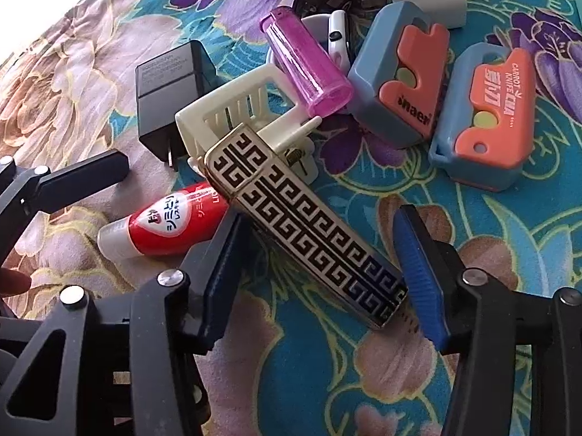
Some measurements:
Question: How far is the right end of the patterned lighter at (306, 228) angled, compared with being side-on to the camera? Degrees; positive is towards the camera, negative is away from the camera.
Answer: -6

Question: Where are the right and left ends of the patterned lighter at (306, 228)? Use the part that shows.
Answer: (397, 310) and (220, 140)

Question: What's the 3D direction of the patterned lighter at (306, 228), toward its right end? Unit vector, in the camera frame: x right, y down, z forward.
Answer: (0.71, 0.70, 0.04)

